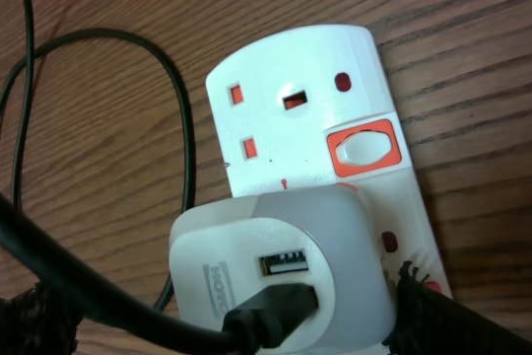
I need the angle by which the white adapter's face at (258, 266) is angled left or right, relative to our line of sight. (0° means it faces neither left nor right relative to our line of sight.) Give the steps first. Normal (right, down, forward): x=-0.42, y=0.03, z=-0.91
Result: 27 degrees left
